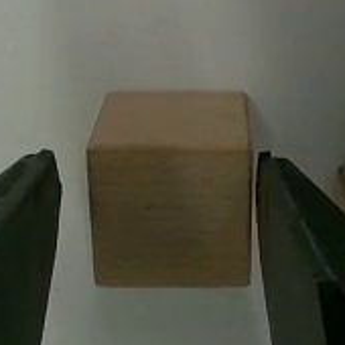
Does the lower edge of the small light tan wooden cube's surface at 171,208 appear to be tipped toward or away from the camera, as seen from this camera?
Away.

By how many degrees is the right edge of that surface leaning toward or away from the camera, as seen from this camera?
3° toward.

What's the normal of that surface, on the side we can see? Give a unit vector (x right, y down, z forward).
[-0.05, 0.43, -0.90]

